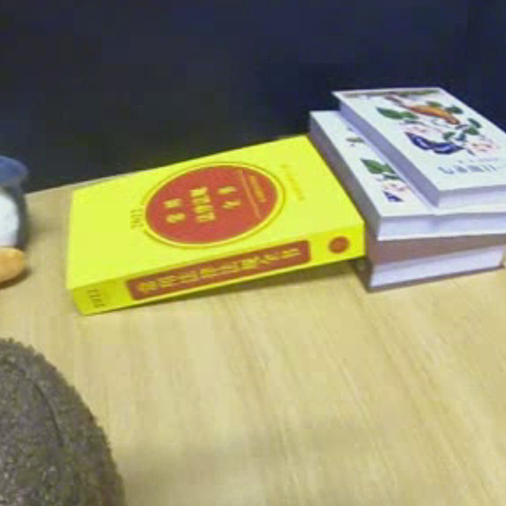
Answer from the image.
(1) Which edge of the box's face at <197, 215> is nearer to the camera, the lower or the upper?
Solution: lower
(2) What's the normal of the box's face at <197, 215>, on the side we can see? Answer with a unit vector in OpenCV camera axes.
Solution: (-0.13, -0.73, -0.67)
